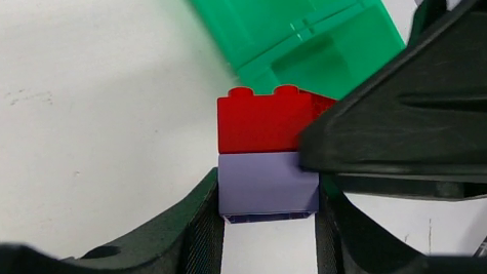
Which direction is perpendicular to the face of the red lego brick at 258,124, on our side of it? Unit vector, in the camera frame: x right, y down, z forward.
(-0.06, -0.18, -0.98)
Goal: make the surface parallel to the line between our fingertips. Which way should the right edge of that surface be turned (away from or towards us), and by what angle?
turn it 3° towards us
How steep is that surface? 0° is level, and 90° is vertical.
32°
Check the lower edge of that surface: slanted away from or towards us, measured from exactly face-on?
towards us
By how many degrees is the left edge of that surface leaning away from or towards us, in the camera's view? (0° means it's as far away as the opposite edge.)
1° away from us
